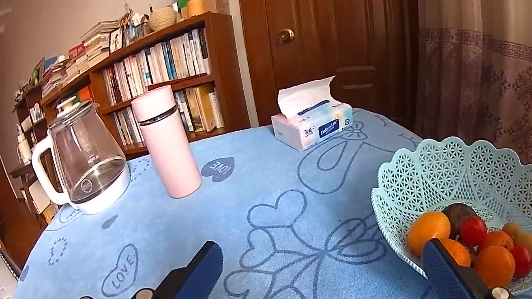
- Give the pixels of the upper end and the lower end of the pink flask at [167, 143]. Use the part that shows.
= [149, 91] and [189, 194]
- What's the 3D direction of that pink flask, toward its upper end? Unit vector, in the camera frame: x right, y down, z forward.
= (-0.22, -0.87, -0.45)
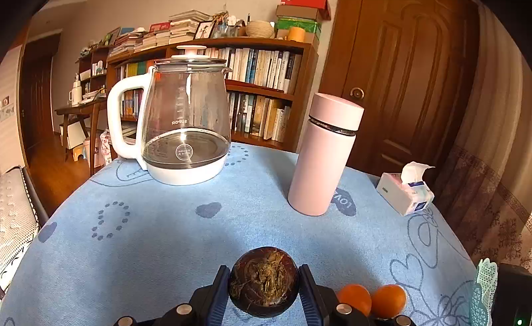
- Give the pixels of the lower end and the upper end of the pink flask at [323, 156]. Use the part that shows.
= [304, 214] and [340, 98]
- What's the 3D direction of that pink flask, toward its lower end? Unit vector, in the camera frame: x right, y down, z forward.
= (-0.14, 0.88, 0.45)
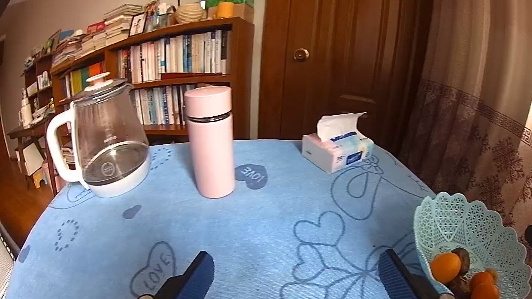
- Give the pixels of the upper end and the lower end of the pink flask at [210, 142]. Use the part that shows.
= [205, 86] and [219, 197]
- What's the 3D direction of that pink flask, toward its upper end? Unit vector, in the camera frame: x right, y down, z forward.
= (0.00, -0.89, -0.45)
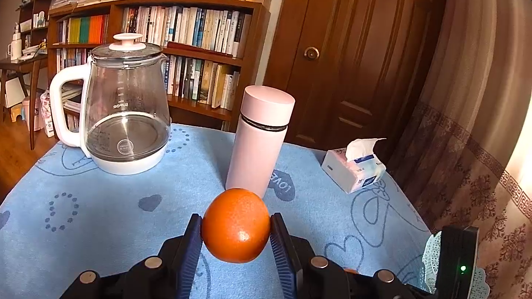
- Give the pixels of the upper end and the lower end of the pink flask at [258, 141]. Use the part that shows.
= [272, 87] and [244, 194]
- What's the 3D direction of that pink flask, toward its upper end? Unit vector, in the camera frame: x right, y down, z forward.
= (0.24, -0.83, -0.50)
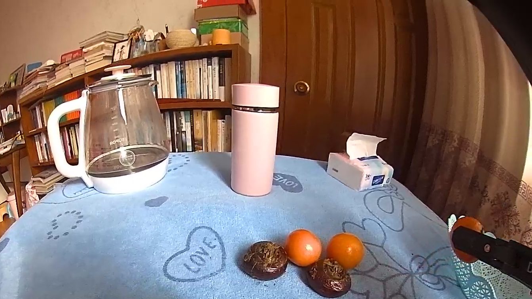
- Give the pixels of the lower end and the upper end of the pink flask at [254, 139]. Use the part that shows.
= [250, 196] and [257, 83]
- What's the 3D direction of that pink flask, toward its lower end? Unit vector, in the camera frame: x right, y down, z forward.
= (-0.10, 0.96, 0.26)
